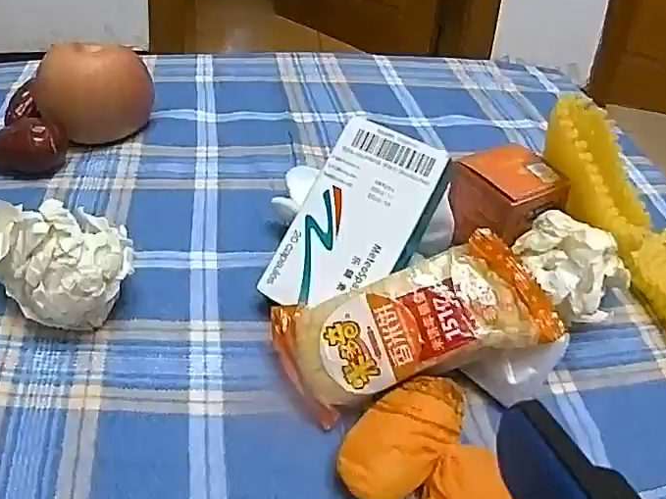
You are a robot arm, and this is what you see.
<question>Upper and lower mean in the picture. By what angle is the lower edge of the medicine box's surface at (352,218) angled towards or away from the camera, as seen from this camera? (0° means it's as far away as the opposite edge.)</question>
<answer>17° towards.</answer>
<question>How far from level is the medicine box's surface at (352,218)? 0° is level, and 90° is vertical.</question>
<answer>42°.</answer>
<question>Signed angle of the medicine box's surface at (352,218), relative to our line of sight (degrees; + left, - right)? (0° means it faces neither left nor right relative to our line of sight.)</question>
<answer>13</answer>
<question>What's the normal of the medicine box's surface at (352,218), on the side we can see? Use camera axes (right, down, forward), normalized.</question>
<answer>[-0.25, -0.24, -0.94]</answer>
